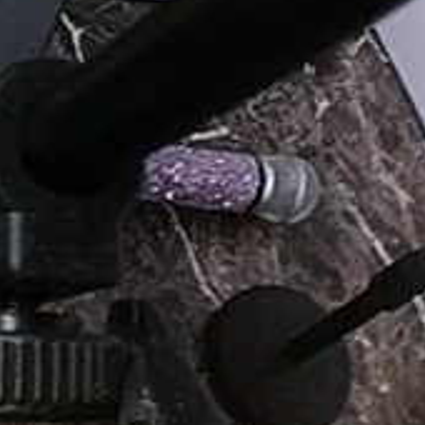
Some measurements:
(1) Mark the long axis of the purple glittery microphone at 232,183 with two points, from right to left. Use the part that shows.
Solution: 320,196 and 144,169
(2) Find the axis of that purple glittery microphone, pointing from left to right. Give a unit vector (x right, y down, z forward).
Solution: x=0.89, y=0.14, z=0.43
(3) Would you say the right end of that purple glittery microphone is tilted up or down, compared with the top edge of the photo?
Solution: Down
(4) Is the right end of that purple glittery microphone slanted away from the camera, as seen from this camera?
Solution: Yes
